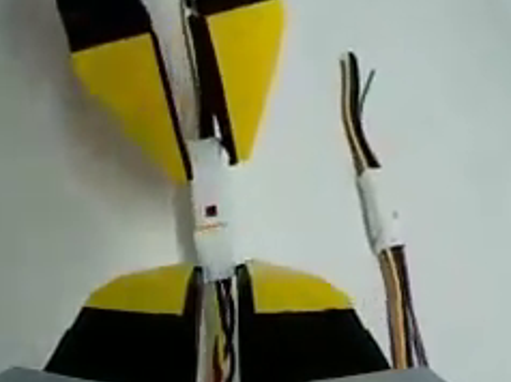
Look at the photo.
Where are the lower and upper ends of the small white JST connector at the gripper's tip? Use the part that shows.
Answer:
(x=215, y=280) and (x=206, y=140)
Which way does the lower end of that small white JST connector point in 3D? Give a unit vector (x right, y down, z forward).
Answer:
(0.08, 1.00, 0.05)
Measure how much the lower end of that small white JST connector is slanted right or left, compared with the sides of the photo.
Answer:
4 degrees right
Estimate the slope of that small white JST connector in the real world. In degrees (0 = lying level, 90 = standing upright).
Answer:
26 degrees
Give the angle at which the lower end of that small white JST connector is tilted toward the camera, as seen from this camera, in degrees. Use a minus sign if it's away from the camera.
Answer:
-5
